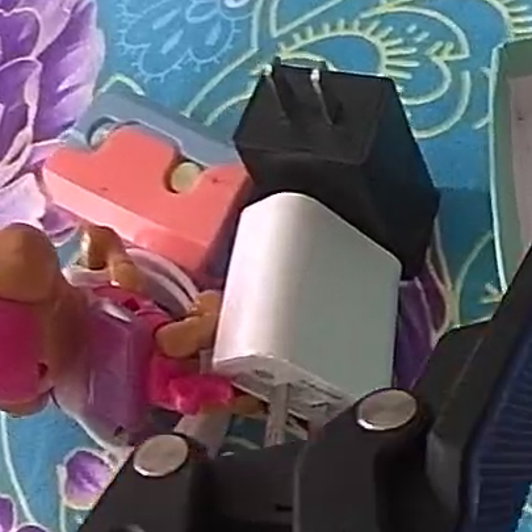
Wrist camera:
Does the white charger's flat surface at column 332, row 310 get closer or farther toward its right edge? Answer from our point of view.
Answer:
Farther
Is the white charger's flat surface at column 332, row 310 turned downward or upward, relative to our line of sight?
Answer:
Up
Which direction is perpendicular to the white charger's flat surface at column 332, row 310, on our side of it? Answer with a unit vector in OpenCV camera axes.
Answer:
(0.60, -0.24, -0.77)
